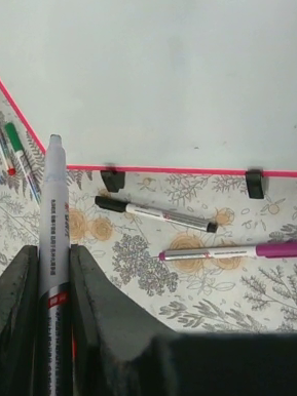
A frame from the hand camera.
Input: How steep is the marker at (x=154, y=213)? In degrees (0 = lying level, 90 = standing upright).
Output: 1 degree
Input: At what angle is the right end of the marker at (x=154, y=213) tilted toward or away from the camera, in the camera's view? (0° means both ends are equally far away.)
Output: toward by 23 degrees
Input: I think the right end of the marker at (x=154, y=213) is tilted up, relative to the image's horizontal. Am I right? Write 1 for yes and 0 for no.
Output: 0
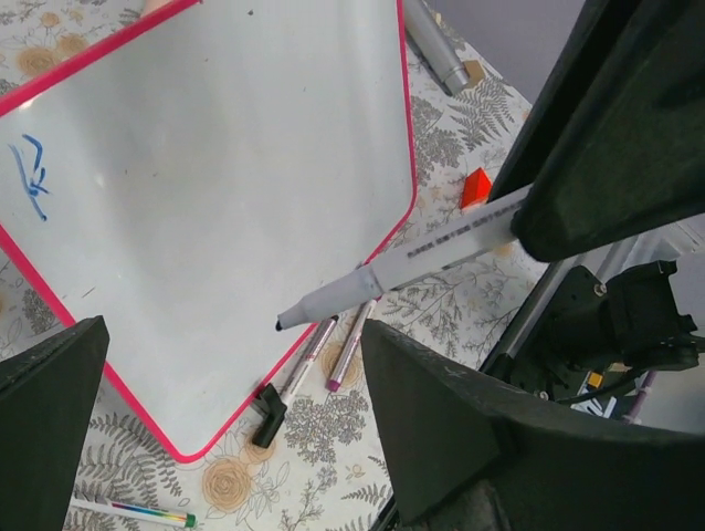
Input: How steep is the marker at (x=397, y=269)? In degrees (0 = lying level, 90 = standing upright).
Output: 48 degrees
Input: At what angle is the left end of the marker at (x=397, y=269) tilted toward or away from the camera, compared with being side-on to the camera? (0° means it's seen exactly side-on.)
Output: away by 9 degrees
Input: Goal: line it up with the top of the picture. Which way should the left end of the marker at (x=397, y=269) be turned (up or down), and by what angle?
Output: turn it up by 25 degrees
